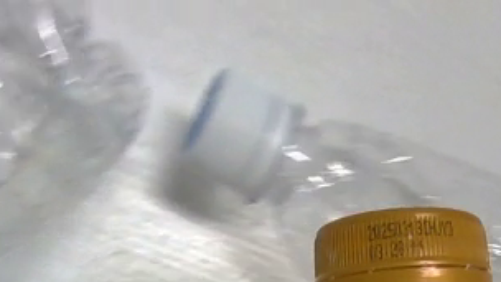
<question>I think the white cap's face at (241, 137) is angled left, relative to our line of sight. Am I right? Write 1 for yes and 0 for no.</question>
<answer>0</answer>
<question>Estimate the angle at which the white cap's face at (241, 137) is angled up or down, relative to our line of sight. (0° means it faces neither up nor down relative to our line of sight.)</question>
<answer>14 deg up.</answer>
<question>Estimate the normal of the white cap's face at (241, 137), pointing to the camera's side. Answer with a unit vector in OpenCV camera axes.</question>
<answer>x=0.29, y=-0.23, z=-0.93</answer>
